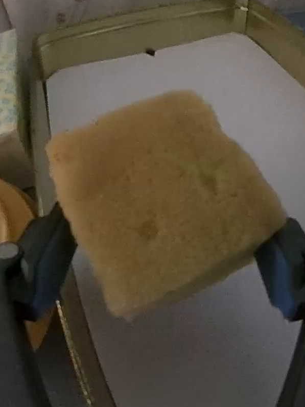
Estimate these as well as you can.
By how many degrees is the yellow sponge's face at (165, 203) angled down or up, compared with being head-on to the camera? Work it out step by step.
Normal (right, down, forward): x=-0.02, y=-0.34, z=-0.94
Result: 20 deg up
